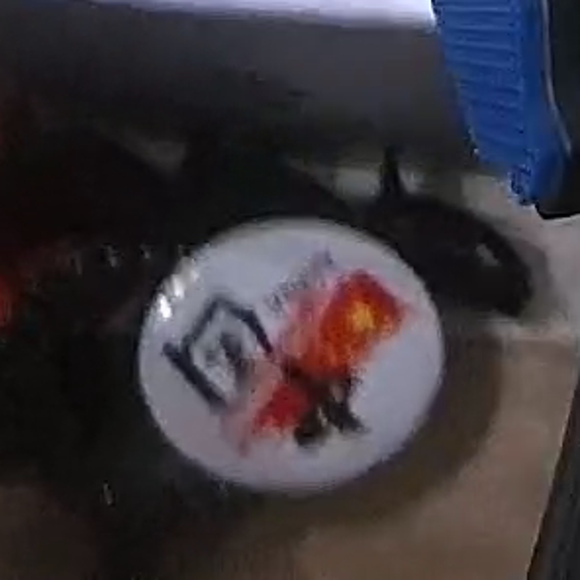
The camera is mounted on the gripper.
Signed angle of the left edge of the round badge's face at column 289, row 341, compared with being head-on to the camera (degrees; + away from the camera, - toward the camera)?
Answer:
4
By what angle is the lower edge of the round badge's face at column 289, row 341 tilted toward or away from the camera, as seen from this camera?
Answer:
Toward by 5°.
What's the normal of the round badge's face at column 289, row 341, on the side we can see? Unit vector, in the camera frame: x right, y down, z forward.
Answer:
(-0.08, -0.13, -0.99)
